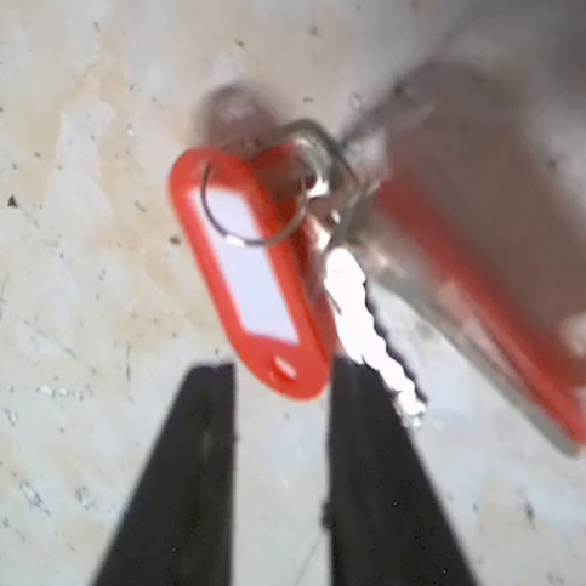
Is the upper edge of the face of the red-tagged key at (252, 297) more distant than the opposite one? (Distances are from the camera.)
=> no
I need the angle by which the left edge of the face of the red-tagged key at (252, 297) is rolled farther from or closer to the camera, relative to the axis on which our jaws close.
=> 26 degrees farther
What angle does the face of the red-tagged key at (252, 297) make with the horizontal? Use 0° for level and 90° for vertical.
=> 8 degrees
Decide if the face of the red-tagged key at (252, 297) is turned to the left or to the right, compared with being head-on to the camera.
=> left
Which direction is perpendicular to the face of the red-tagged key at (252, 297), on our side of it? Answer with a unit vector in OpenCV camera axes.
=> (-0.42, 0.65, -0.64)
